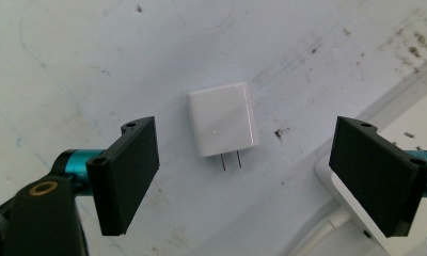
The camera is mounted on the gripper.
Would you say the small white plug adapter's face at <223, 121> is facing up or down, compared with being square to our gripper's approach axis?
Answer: Up.
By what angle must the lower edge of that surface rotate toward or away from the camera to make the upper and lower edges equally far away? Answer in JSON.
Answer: {"turn": "toward", "degrees": 1}
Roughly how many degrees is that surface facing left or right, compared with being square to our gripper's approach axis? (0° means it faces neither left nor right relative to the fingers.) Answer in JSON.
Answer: {"direction": "right", "degrees": 1}
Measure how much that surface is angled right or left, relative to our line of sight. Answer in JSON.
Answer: {"direction": "none", "degrees": 0}
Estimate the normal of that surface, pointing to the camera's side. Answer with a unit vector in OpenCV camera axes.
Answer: x=-0.04, y=0.05, z=-1.00
